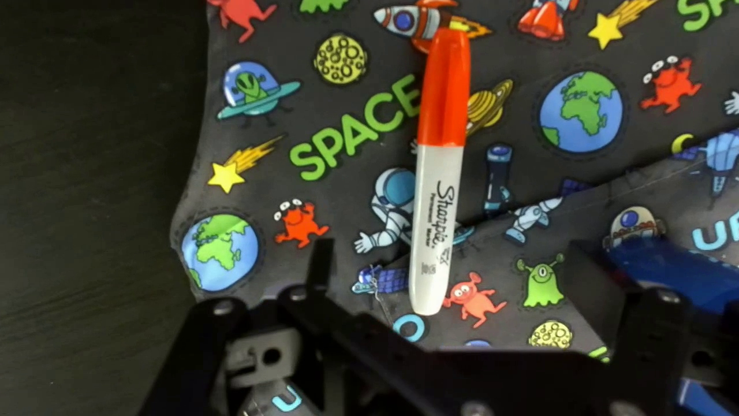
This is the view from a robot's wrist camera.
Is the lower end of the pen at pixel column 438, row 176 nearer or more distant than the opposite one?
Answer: More distant.
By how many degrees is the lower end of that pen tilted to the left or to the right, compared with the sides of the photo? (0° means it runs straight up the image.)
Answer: To the left by 6°.
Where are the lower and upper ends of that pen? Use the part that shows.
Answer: column 424, row 315 and column 453, row 28
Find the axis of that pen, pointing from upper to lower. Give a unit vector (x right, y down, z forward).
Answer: (-0.06, 0.96, 0.27)
